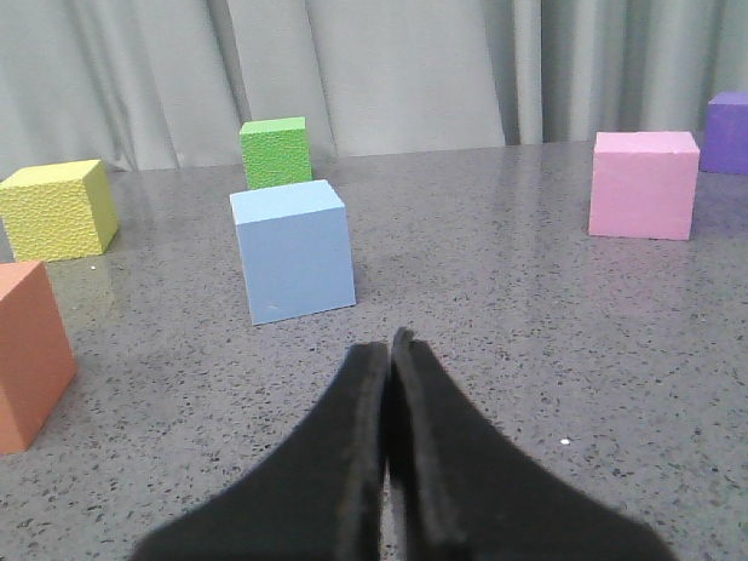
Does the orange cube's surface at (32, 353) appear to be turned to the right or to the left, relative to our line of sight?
Right

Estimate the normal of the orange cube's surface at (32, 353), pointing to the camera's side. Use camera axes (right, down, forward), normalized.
x=0.99, y=-0.10, z=0.05

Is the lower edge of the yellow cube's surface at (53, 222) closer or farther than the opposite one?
Farther

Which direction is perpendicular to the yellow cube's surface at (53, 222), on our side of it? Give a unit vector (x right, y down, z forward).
x=0.23, y=0.42, z=-0.88

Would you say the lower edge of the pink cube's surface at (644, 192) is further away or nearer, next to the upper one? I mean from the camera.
Further away

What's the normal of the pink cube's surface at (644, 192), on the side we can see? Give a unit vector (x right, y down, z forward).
x=-0.37, y=0.44, z=-0.82

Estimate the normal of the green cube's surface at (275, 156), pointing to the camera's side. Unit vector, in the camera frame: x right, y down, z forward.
x=0.13, y=0.45, z=-0.88

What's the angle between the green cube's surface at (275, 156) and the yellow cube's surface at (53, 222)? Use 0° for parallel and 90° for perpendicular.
6°

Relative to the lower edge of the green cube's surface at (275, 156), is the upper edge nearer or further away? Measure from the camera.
Nearer

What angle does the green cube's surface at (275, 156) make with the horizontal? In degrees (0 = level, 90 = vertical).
88°

